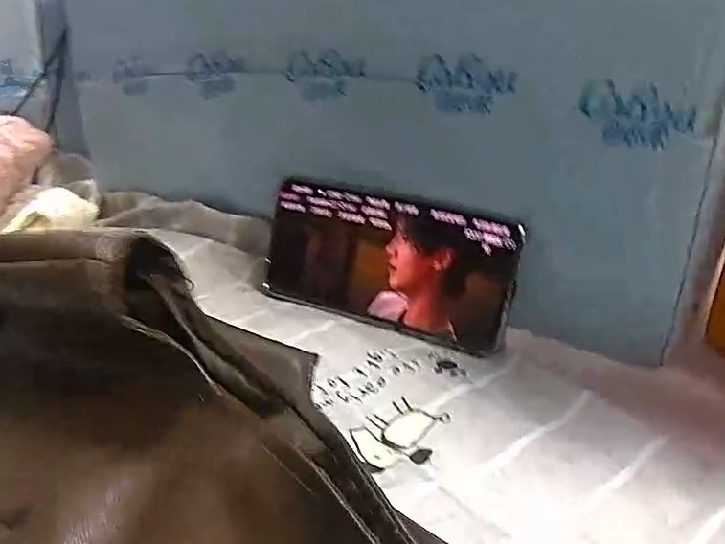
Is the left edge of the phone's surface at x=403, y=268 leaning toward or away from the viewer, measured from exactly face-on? Away.
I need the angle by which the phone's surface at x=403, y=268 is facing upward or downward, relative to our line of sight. Down by 6 deg.
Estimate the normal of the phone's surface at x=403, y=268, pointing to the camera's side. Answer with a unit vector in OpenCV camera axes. [-0.50, 0.10, -0.86]
